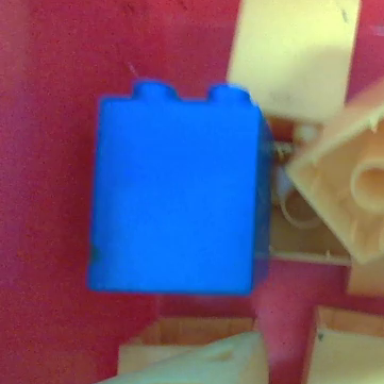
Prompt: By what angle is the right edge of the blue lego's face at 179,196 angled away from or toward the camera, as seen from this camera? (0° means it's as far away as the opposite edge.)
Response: toward the camera by 15 deg

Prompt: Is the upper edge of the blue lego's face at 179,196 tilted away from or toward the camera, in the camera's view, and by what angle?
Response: away from the camera by 5 deg

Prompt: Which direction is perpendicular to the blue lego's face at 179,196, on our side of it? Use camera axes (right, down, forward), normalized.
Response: [-0.23, -0.09, -0.97]

